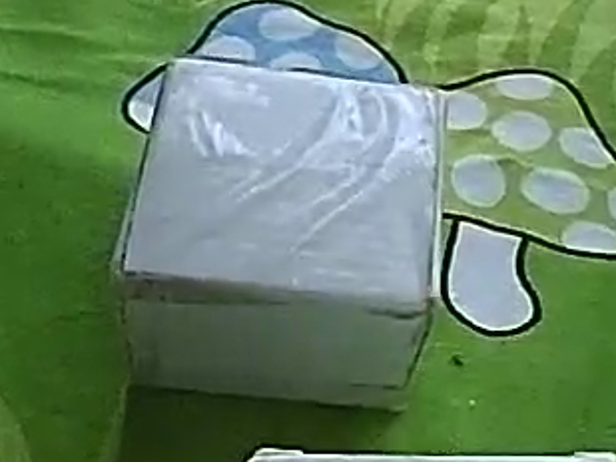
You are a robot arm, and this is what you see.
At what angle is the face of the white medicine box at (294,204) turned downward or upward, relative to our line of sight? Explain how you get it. Normal (right, down, forward): x=0.08, y=-0.53, z=-0.84
Result: Upward by 34 deg
